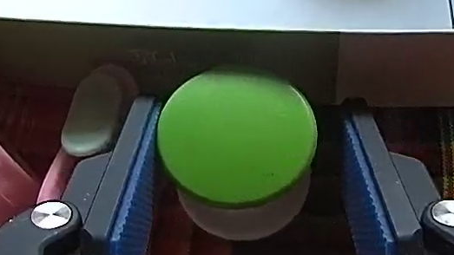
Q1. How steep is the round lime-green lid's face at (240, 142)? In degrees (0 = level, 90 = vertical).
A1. 3°.

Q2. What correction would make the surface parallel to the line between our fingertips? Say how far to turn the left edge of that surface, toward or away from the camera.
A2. Turn it toward the camera by 5°.

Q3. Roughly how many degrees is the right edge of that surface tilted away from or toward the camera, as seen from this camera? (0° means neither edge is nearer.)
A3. Toward by 6°.

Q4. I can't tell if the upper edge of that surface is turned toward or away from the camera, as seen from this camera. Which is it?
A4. Away.

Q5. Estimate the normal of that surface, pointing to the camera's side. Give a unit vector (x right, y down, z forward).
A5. [-0.11, -0.40, -0.91]

